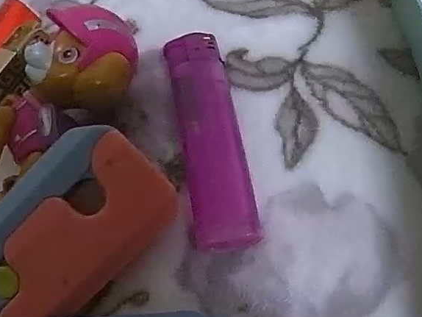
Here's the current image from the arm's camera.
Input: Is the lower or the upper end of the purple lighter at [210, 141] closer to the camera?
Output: lower
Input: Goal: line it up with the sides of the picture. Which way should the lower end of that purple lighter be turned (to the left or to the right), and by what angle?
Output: turn it left by 11°
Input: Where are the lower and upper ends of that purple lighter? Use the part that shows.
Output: [229, 250] and [186, 34]
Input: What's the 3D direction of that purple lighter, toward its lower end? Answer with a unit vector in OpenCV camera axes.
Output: [0.15, 0.87, -0.47]
